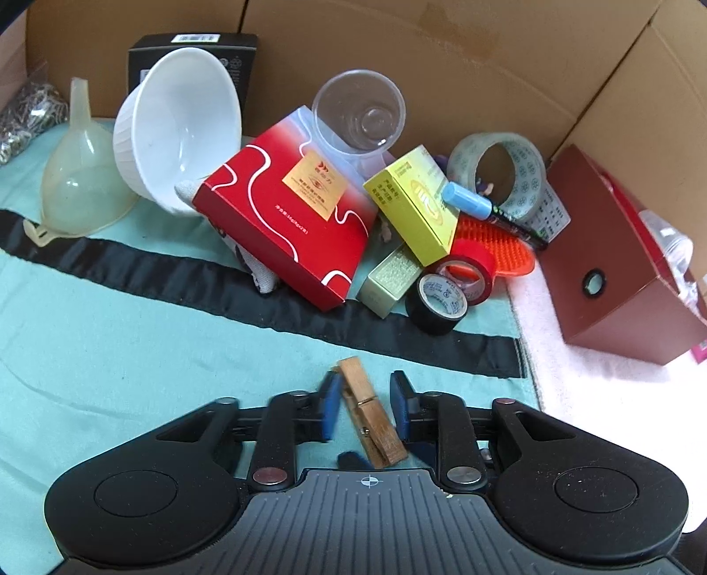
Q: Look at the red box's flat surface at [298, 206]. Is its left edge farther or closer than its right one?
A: Closer.
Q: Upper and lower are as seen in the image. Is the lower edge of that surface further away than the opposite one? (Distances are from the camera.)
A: No.
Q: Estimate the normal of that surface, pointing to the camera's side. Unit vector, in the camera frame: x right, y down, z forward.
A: (0.67, -0.37, -0.65)
